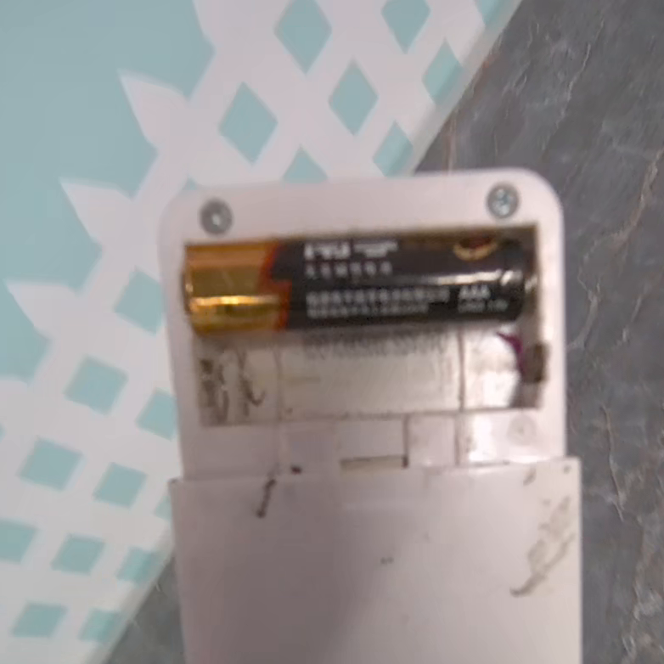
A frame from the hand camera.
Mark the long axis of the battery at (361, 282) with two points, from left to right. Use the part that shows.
(183, 292) and (536, 273)
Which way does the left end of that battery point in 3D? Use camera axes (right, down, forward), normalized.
x=-1.00, y=0.06, z=0.07
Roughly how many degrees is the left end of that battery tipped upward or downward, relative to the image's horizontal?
downward by 3 degrees
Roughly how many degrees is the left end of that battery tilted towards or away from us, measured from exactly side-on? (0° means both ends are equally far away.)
away from us by 1 degree
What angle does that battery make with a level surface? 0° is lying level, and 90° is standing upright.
32 degrees
